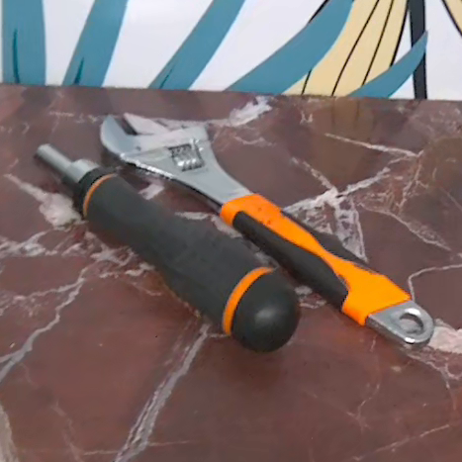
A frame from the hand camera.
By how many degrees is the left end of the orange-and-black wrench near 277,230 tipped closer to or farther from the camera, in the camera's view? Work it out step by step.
Ends: left 112,106; right 426,343
Axis, right to left (right, down, forward): (-0.72, -0.51, 0.47)
Result: Farther by 27 deg.
